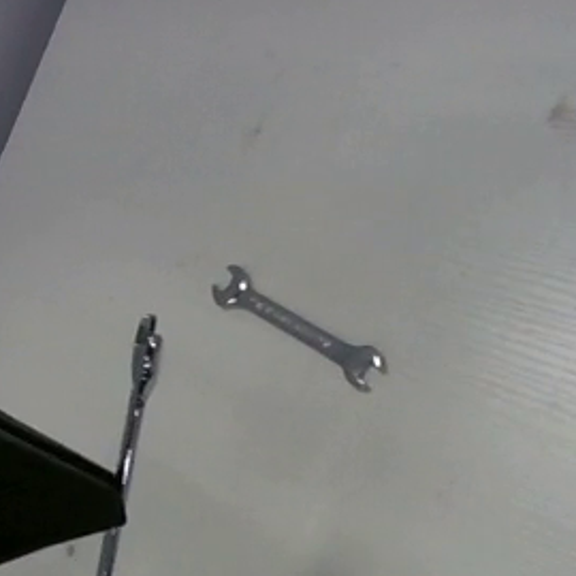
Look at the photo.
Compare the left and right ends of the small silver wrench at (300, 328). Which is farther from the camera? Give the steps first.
Ends: left (216, 279); right (382, 377)
Axis, right to left (right, down, forward): (-0.61, -0.33, 0.72)
Result: Left.
